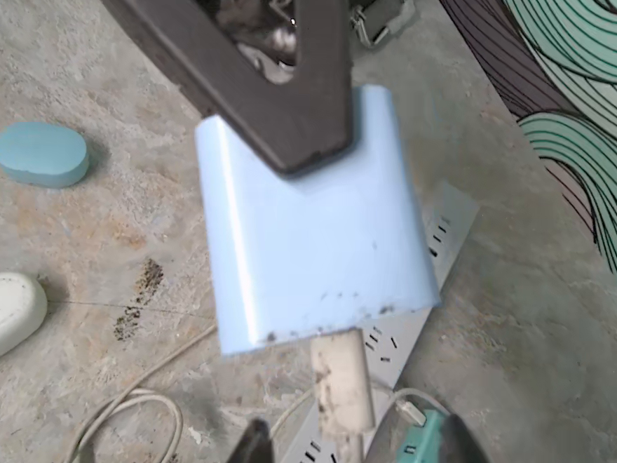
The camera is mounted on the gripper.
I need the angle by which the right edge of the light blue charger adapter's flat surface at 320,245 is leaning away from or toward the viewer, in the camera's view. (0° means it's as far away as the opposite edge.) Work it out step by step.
Normal (right, down, forward): (0.11, -0.08, -0.99)
Result: Away from the viewer by 8 deg
